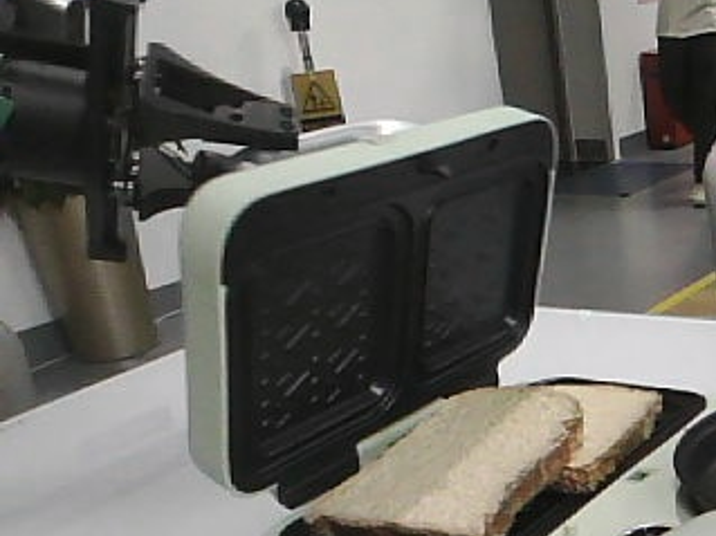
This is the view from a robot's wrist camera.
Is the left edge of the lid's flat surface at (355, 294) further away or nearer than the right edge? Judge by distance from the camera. Nearer.
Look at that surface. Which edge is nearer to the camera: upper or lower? Upper.
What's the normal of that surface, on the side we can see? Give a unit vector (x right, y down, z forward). [0.69, 0.46, -0.57]
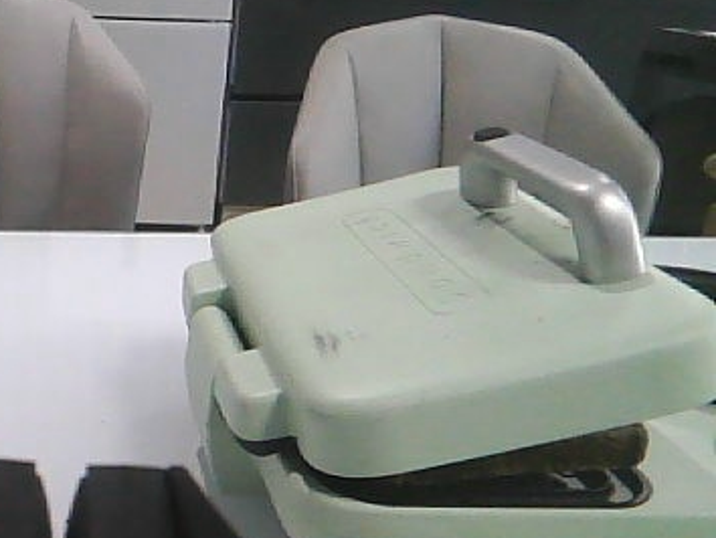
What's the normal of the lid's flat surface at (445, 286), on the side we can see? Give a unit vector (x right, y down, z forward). [-0.14, -0.91, -0.40]
